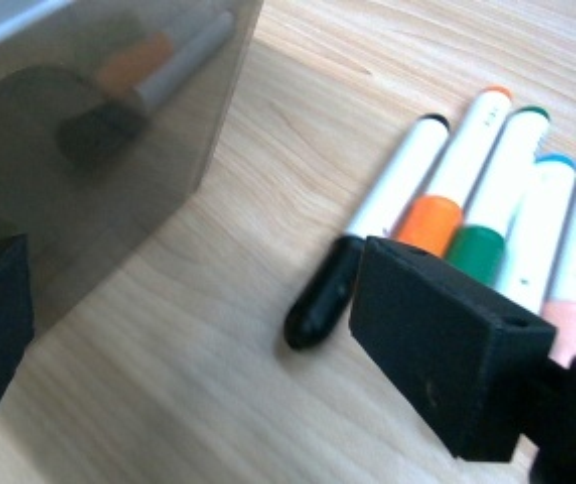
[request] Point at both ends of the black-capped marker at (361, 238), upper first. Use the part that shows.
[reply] (443, 116) and (289, 345)
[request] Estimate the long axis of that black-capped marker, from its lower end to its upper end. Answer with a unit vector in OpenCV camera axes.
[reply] x=0.48, y=-0.65, z=0.59
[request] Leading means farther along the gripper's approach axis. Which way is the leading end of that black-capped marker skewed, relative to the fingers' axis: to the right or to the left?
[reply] to the right
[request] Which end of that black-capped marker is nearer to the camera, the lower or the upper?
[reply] the lower end
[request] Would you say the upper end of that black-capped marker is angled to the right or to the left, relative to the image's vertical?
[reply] to the right
